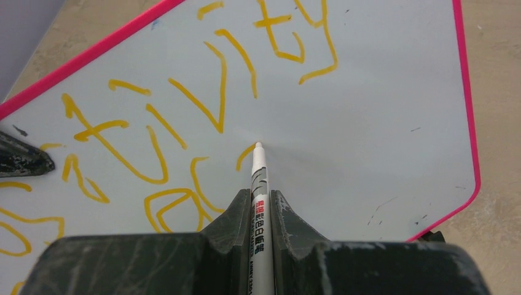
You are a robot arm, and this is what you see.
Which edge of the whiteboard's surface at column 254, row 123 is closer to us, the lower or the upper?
upper
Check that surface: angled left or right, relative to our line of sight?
right
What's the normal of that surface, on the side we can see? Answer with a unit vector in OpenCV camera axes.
[0.21, 0.44, -0.87]
